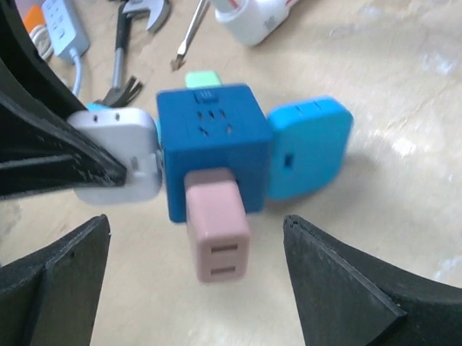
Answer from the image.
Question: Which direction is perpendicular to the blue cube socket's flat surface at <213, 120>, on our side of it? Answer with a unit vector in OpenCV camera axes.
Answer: x=0.04, y=-0.69, z=-0.73

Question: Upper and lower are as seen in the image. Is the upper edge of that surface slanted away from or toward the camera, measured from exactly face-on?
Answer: Away

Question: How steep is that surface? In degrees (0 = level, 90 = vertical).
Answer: 38°

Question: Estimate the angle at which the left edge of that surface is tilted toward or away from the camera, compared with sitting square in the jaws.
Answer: 1° away

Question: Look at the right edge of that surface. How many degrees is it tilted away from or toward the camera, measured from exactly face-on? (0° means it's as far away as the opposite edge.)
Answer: 1° away

